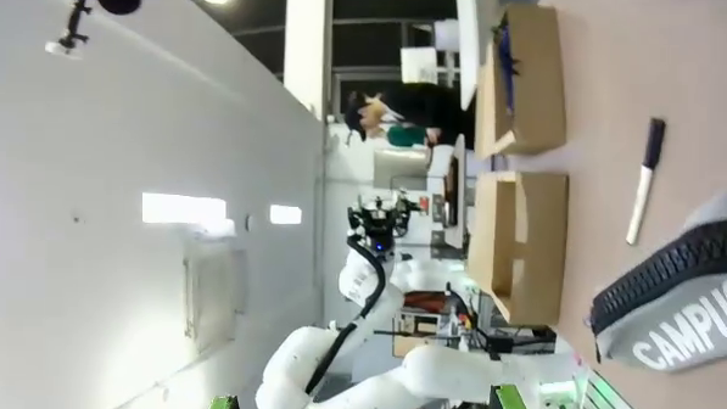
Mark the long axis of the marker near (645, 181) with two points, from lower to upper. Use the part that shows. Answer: (629, 243) and (658, 118)
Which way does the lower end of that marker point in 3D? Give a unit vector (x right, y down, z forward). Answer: [0.09, 0.86, 0.50]
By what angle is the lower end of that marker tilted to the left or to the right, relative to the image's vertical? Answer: Left by 13 deg
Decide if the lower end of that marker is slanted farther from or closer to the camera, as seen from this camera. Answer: Farther
